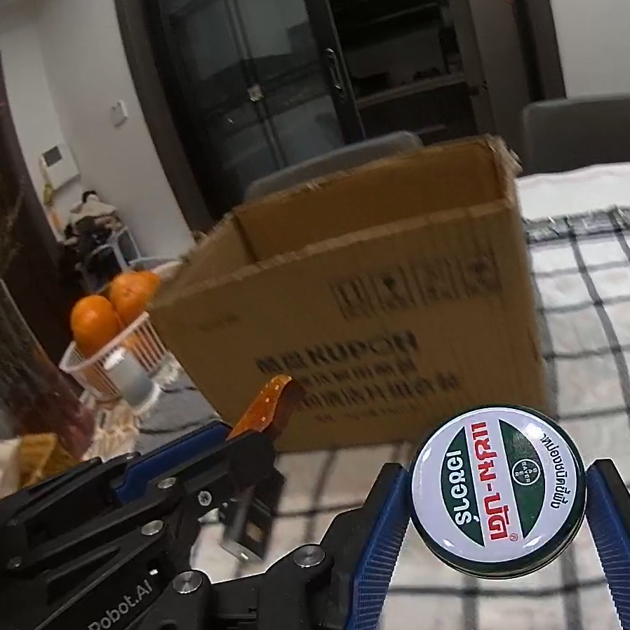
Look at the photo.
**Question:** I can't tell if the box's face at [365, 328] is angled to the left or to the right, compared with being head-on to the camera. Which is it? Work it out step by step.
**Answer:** Normal (right, down, forward): [-0.28, 0.60, -0.75]
Result: To the left

